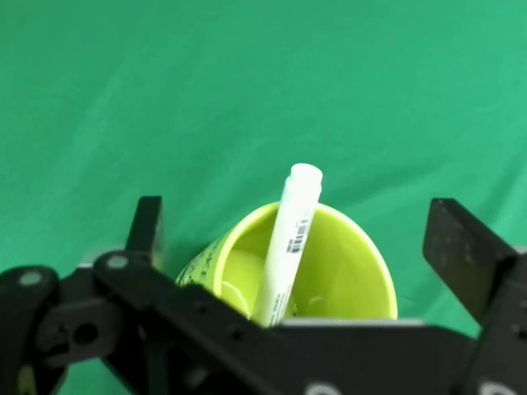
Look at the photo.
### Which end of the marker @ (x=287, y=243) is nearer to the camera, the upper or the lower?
the upper end

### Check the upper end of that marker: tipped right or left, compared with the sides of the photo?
right

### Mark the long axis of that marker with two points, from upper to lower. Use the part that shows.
(x=309, y=164) and (x=265, y=326)

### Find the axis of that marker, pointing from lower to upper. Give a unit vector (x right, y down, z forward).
[0.20, -0.85, -0.48]

